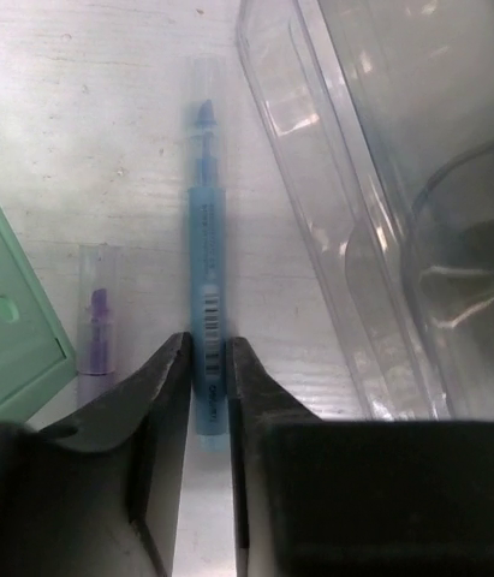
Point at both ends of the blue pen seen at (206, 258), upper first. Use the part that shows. (203, 58) and (210, 447)
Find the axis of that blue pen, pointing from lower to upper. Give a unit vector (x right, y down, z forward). x=-0.02, y=-1.00, z=0.00
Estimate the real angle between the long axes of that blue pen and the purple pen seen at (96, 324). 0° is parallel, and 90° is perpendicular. 6 degrees
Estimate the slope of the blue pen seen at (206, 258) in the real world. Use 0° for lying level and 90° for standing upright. 5 degrees
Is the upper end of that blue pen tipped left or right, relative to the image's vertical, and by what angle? 1 degree left
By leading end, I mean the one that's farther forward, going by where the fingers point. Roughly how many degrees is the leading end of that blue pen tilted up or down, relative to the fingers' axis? 40 degrees up
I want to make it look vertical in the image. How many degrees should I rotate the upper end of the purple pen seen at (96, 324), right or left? turn it 1 degree left
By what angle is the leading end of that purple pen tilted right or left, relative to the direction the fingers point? 1 degree left
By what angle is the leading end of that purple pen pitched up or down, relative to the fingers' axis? 34 degrees up
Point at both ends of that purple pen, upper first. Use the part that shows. (97, 245) and (95, 405)
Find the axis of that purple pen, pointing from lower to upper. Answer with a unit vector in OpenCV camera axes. x=-0.02, y=-0.99, z=0.10
